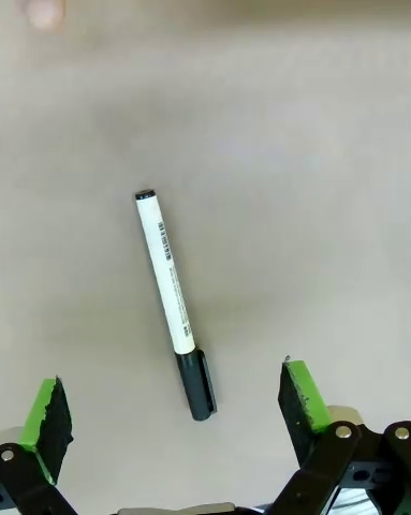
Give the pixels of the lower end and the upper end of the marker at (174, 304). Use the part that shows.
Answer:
(204, 419) and (142, 190)
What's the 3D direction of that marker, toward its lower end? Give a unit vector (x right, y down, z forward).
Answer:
x=0.23, y=0.94, z=0.26
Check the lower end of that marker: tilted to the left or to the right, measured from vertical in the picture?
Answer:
right
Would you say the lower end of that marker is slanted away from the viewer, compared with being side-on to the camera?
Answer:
yes
